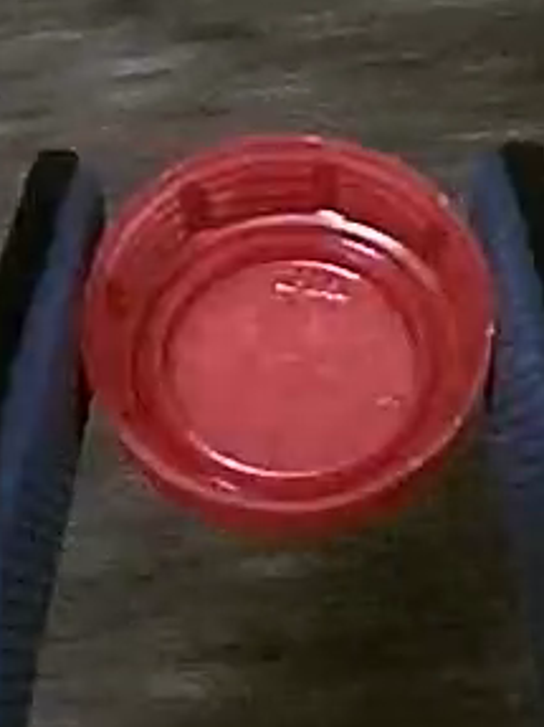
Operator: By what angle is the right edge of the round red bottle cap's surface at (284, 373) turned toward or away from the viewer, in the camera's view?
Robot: 2° toward the viewer
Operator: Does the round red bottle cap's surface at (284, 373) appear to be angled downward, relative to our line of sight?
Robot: no
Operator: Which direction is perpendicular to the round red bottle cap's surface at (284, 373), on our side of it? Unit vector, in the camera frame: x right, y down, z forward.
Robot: [-0.04, -0.30, -0.95]
